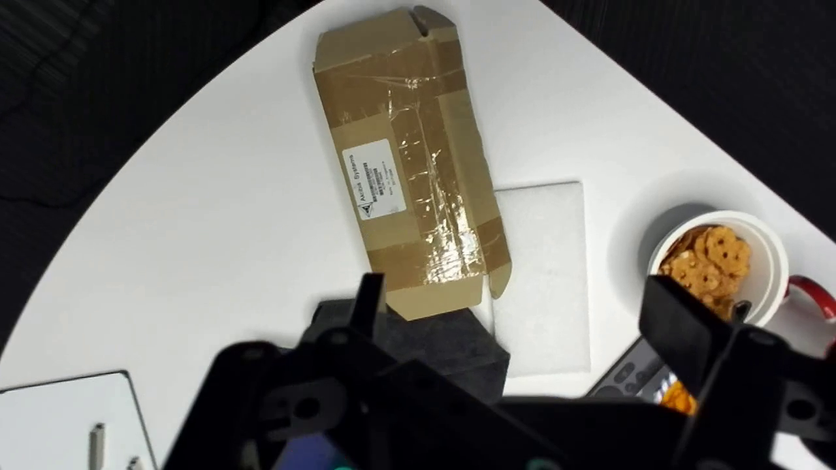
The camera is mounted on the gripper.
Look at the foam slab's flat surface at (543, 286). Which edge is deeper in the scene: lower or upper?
lower
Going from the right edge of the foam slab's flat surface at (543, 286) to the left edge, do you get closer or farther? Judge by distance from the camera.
closer
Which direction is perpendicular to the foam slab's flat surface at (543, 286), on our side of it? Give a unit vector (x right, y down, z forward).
x=0.08, y=0.17, z=-0.98
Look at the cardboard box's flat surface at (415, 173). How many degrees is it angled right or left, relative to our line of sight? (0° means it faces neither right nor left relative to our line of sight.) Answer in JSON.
{"direction": "left", "degrees": 8}
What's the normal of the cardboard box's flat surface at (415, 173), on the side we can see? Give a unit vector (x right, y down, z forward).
x=-0.14, y=0.23, z=-0.96
